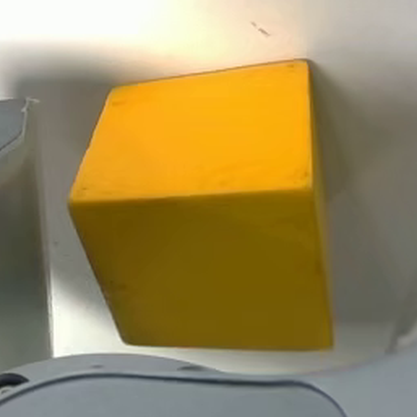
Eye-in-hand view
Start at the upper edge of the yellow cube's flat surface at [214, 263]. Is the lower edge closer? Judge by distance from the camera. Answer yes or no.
No.
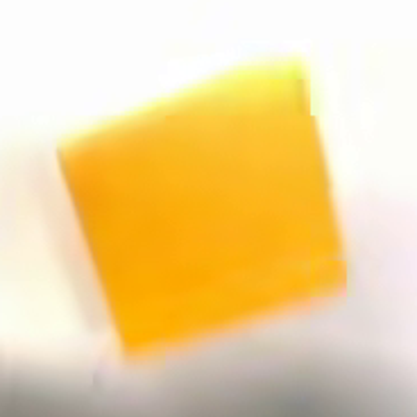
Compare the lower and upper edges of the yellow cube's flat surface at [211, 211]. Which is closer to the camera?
The upper edge.
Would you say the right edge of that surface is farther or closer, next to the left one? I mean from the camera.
Farther.
